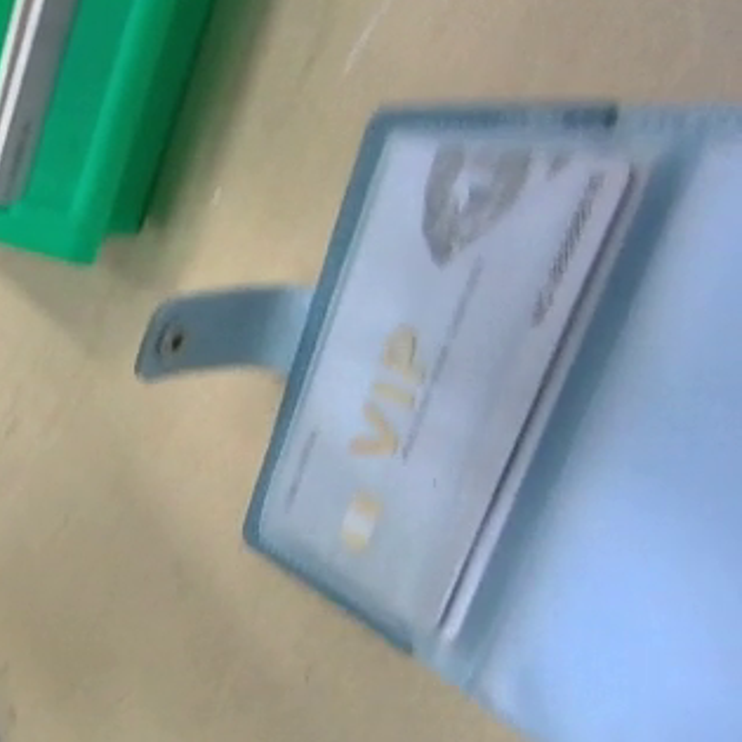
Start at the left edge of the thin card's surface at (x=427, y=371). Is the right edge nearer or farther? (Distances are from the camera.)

Nearer.

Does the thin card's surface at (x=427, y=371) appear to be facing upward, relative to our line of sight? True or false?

True.

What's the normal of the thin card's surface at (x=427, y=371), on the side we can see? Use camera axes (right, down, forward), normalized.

x=-0.77, y=-0.16, z=-0.62

